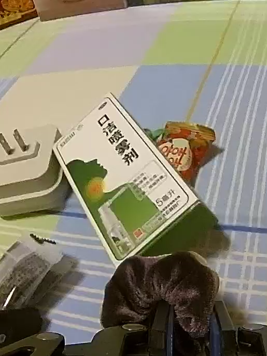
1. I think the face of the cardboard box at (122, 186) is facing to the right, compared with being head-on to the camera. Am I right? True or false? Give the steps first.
Normal (right, down, forward): [-0.52, -0.44, -0.74]
Result: false
